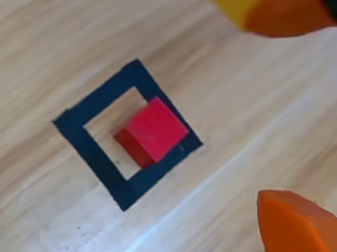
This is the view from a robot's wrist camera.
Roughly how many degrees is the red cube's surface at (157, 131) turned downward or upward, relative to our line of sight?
up by 13°
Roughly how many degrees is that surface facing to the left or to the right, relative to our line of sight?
right by 22°
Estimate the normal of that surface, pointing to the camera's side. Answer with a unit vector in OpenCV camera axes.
(0.39, -0.22, -0.89)
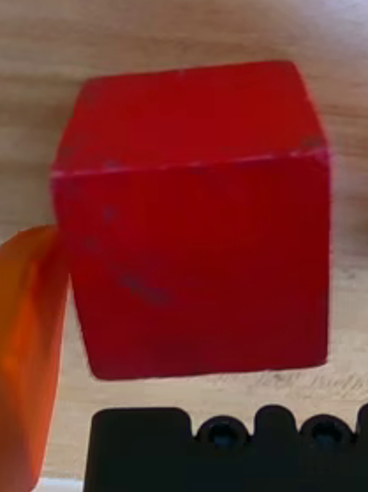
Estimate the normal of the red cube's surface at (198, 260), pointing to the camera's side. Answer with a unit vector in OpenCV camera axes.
(-0.01, 0.52, -0.85)
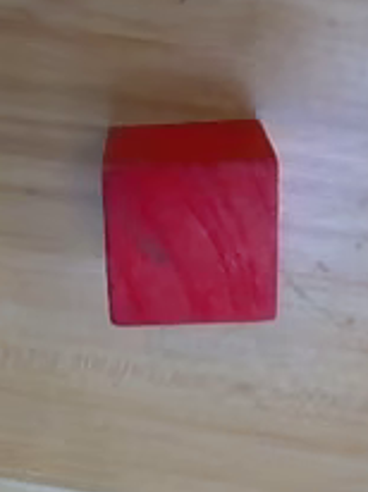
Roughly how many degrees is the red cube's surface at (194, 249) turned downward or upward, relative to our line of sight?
down by 19°
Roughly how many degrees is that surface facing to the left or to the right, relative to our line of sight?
right by 3°
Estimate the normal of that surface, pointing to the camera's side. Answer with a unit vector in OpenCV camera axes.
(0.03, 0.33, -0.94)
